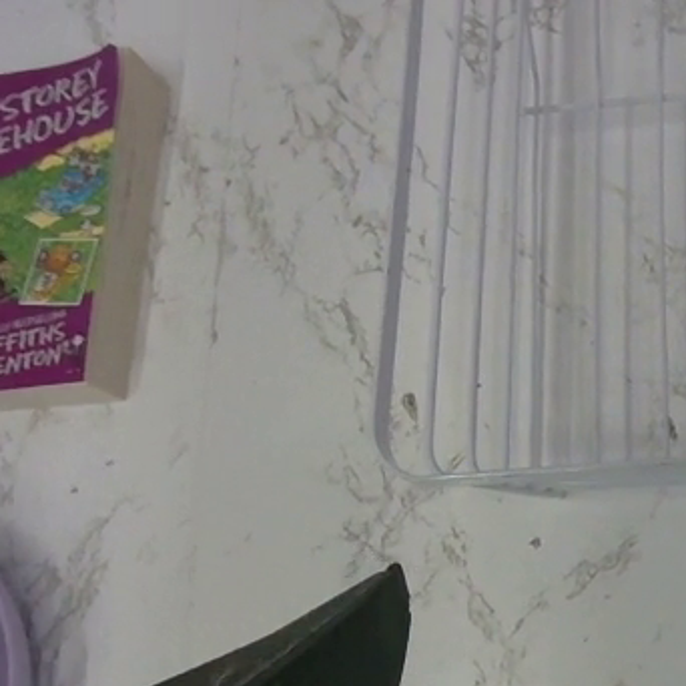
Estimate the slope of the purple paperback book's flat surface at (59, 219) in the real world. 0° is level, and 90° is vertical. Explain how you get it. Normal (right, down, forward): [-0.52, -0.37, -0.77]
Up: [-0.46, -0.39, -0.80]
Result: 4°
